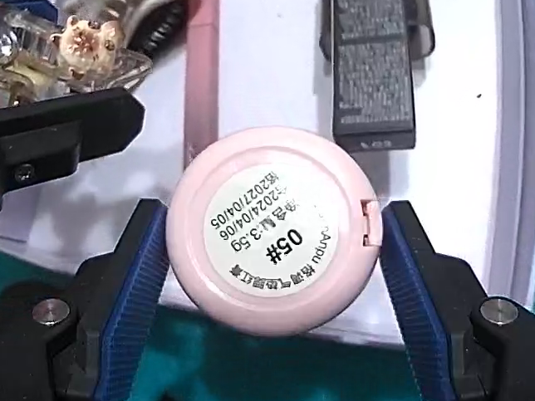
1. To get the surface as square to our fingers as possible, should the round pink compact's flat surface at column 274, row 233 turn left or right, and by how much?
turn it 8° right
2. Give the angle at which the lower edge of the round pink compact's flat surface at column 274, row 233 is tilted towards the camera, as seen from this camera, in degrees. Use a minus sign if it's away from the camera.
4
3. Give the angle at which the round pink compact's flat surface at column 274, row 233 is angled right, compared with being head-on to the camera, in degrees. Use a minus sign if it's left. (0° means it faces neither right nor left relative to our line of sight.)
-6
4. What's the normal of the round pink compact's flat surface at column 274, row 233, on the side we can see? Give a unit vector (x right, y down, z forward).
x=-0.12, y=-0.13, z=-0.98
